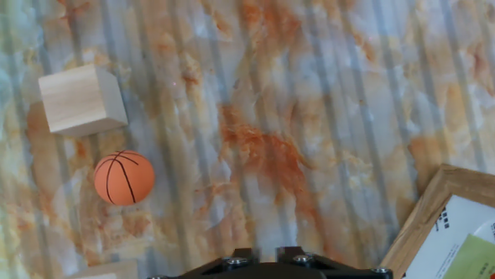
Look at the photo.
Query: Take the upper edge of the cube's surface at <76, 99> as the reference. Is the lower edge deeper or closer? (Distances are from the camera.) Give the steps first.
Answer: Normal (right, down, forward): [-0.11, -0.08, -0.99]
Result: closer
